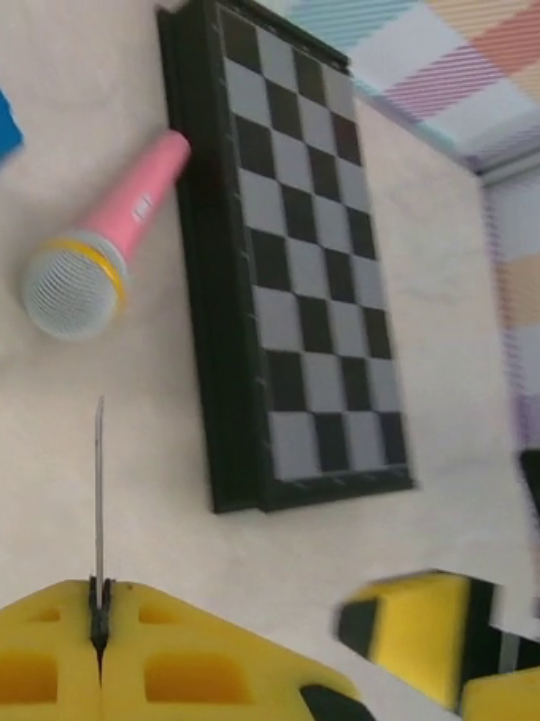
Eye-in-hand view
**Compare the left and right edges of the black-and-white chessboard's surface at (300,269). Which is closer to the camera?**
The left edge.

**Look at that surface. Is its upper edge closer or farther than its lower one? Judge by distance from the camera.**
Farther.

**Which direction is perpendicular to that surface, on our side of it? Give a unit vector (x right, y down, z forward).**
[0.78, -0.20, -0.60]

